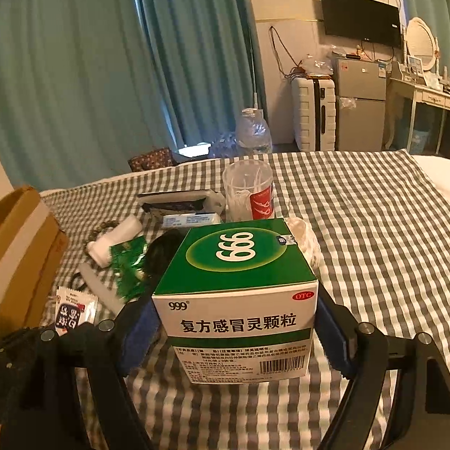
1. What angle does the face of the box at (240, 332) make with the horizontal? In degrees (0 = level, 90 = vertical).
62°
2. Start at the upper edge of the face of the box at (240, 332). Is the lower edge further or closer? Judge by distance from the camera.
Further
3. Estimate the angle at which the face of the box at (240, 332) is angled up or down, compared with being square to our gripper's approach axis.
1° down
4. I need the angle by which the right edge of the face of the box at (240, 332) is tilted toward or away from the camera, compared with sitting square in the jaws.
1° toward the camera
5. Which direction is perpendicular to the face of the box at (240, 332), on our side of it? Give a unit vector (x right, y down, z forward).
x=-0.07, y=0.29, z=-0.95
